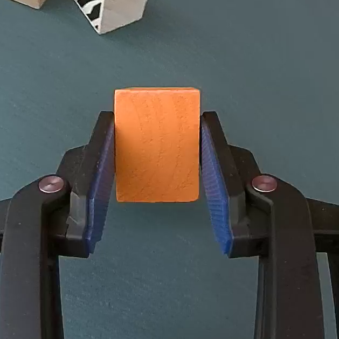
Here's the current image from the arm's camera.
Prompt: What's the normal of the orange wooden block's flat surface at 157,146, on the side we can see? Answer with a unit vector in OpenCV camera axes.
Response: x=-0.01, y=0.33, z=-0.94

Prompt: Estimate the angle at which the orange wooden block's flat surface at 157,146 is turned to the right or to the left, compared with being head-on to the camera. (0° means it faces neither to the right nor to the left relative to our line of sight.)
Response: Left by 3°

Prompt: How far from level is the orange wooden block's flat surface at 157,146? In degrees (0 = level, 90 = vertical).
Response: 40°

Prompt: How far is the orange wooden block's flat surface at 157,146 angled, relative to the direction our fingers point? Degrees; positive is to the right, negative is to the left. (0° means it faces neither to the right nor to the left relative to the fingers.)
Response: -3

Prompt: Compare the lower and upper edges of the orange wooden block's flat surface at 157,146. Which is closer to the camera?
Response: Upper

